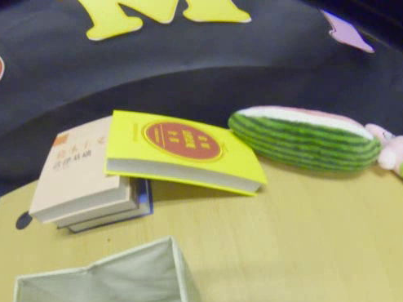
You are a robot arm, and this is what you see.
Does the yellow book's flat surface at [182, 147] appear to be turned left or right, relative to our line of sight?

Right.

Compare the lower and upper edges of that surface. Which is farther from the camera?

The upper edge.

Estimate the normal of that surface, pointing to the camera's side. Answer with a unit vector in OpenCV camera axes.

(0.39, -0.75, -0.53)

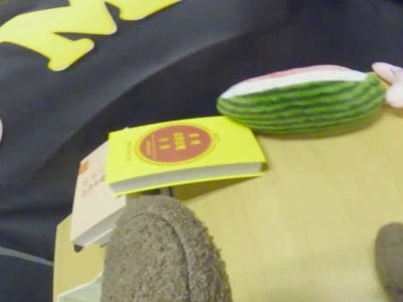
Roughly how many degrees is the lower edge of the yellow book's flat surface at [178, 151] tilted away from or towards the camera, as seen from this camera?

Towards the camera by 49 degrees.

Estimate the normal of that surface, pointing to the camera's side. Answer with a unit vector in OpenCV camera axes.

(-0.04, -0.76, -0.65)

